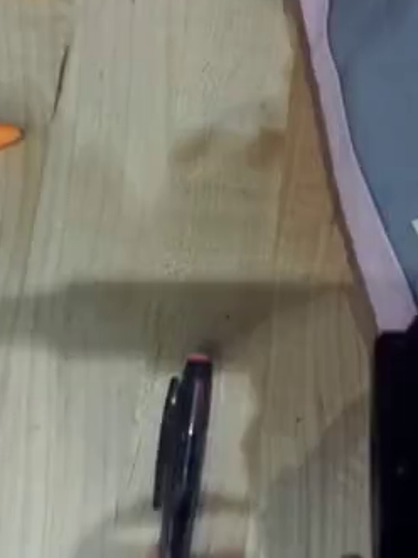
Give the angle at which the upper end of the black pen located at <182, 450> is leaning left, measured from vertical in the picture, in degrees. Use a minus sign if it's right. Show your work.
Ends: upper <192, 354>; lower <171, 557>
Result: -6
